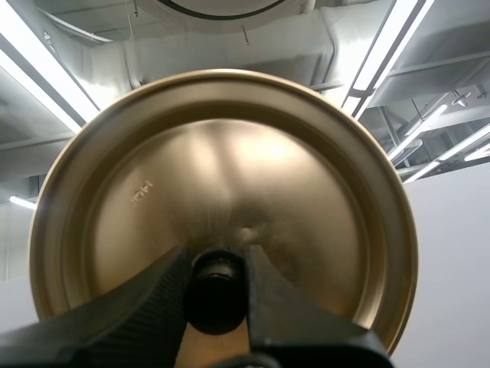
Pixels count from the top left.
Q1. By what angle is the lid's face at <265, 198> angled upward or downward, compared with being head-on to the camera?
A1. 4° down

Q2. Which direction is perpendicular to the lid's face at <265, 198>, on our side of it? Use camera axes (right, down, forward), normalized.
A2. [-0.03, 0.02, -1.00]

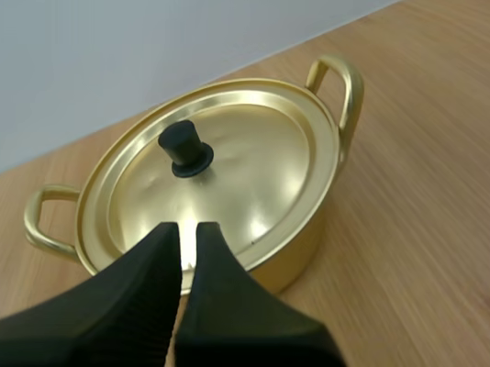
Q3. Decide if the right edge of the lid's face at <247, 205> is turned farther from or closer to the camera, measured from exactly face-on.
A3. closer

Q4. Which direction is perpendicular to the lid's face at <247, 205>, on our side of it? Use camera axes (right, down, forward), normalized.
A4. [-0.29, -0.66, -0.69]

